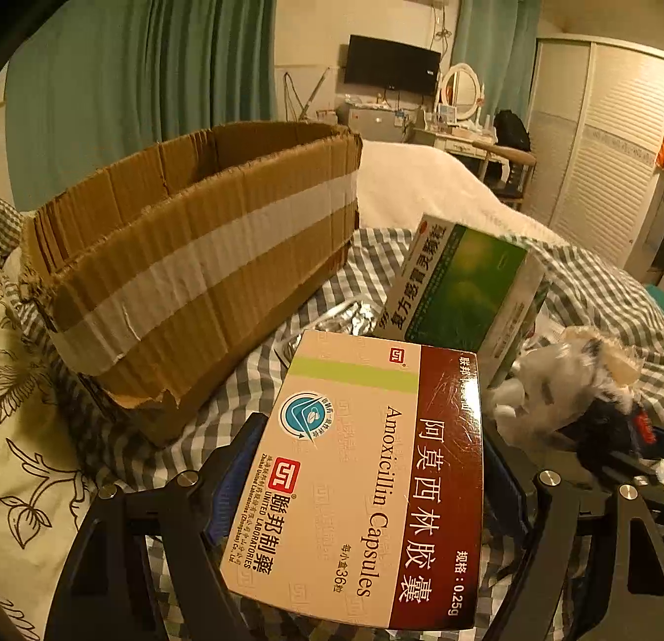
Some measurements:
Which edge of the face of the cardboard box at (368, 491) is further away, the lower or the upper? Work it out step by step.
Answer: Normal (right, down, forward): (-0.04, -0.77, -0.64)
Result: Upper.
